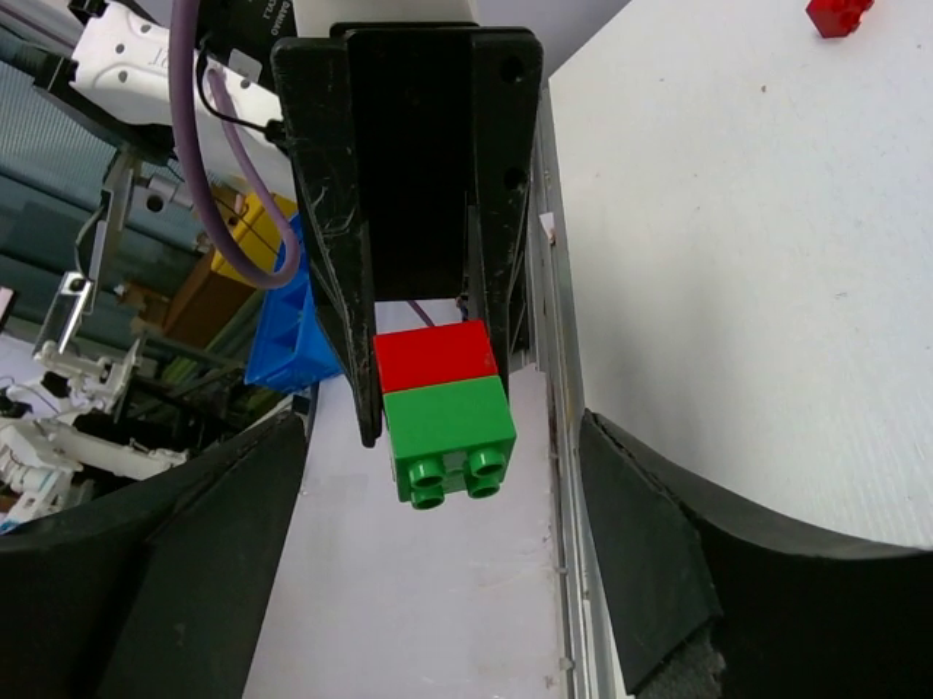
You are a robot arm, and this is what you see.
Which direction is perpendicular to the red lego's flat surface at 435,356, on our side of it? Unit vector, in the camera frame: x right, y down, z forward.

(0.10, -0.49, -0.87)

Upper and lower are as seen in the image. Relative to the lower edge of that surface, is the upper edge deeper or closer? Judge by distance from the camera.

Deeper.

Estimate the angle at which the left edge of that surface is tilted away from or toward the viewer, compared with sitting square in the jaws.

Toward the viewer by 5 deg.

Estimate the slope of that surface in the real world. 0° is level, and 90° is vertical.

55 deg.

